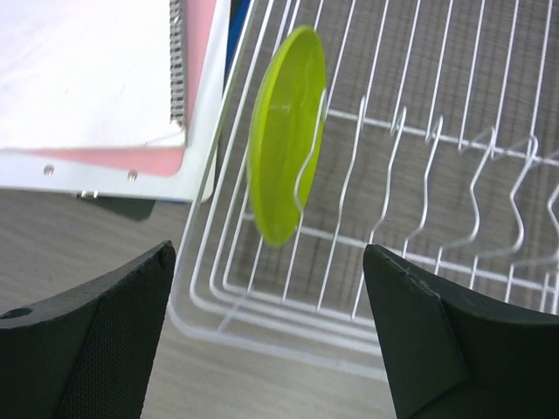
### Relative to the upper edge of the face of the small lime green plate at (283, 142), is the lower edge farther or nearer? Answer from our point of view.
Farther.

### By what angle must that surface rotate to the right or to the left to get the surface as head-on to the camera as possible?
Turn it to the left by 71 degrees.

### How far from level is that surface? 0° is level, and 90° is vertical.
74 degrees.

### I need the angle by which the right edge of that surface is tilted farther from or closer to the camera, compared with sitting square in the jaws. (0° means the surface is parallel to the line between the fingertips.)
Farther from the camera by 69 degrees.

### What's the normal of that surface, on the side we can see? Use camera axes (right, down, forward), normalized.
(0.93, 0.18, -0.31)

